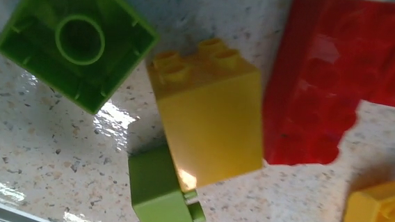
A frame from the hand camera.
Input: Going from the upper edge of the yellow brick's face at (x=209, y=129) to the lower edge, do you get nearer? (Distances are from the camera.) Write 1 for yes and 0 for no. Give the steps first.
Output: Normal (right, down, forward): [0.24, 0.42, -0.88]
Result: 0
